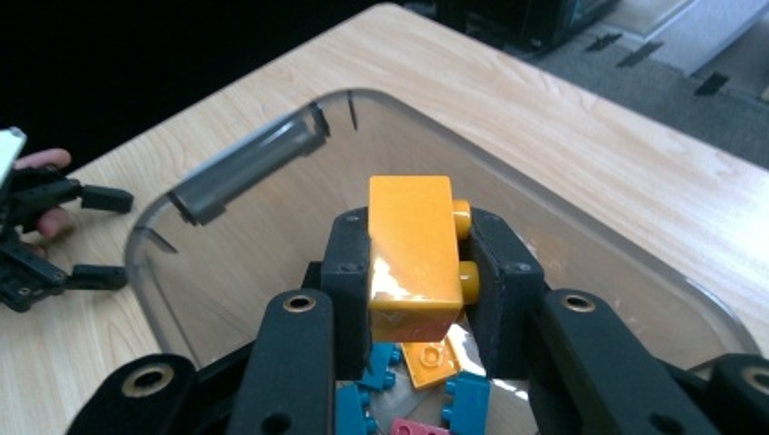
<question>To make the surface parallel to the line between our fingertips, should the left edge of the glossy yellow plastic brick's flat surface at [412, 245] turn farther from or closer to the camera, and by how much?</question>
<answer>turn it 1 deg closer to the camera</answer>
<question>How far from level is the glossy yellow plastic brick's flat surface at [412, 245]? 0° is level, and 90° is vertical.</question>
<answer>6 deg</answer>
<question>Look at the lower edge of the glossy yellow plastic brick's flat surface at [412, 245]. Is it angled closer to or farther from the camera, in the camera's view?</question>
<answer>closer to the camera</answer>
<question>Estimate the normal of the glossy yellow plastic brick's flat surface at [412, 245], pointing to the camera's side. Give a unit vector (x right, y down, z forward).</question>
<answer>(-0.01, -0.56, -0.83)</answer>
